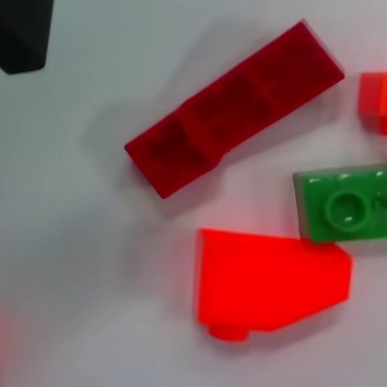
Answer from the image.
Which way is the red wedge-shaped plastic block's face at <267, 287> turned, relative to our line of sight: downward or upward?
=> down
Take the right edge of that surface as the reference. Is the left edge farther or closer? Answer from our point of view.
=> closer
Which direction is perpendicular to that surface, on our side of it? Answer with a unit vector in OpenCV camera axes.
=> [0.08, 0.14, -0.99]
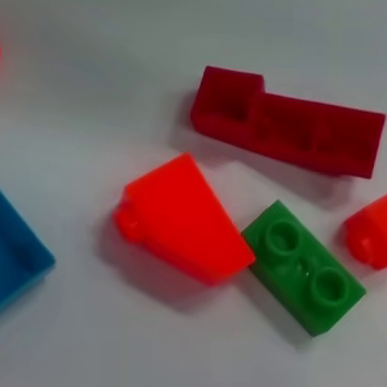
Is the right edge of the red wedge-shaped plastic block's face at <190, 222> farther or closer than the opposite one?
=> farther
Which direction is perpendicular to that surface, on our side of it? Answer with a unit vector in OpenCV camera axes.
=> [0.16, -0.24, -0.96]
